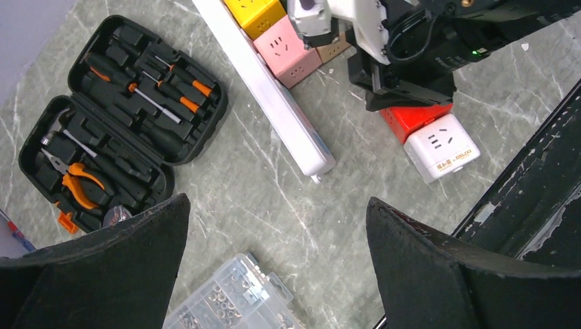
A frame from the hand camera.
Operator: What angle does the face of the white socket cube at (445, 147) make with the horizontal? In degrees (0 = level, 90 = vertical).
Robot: 4 deg
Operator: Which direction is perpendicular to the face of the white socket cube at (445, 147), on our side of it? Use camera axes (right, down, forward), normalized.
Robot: [-0.20, -0.15, -0.97]
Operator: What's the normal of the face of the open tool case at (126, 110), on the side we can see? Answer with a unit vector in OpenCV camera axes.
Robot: [-0.19, -0.09, -0.98]
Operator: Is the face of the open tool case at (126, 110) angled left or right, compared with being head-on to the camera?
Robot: Left
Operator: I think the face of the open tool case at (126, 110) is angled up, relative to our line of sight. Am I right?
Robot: Yes
